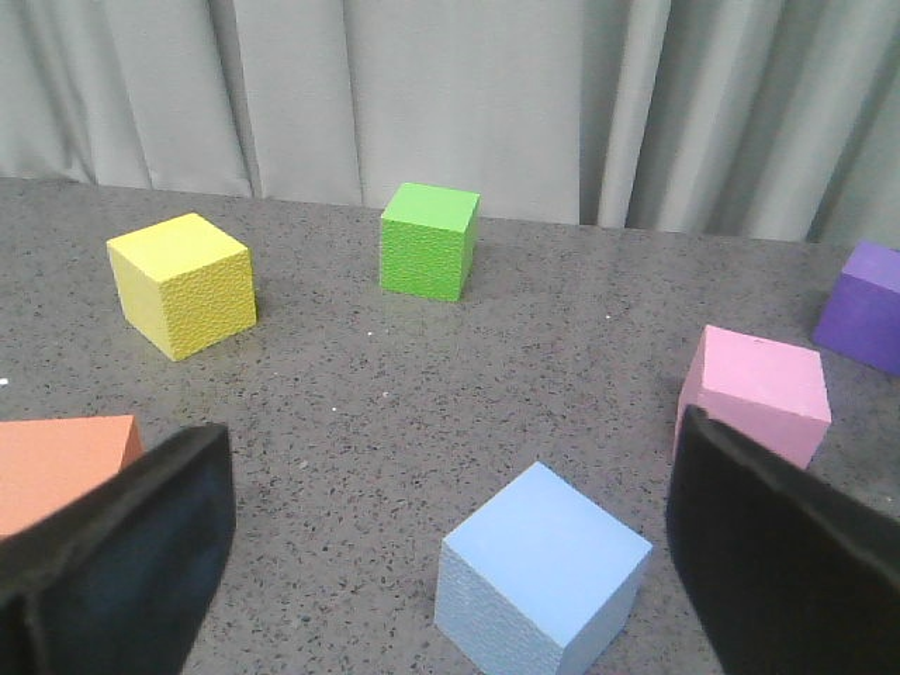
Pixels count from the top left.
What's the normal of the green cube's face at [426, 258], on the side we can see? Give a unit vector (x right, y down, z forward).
[-0.21, 0.61, -0.77]
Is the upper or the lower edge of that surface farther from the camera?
the lower edge
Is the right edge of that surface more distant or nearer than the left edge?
nearer
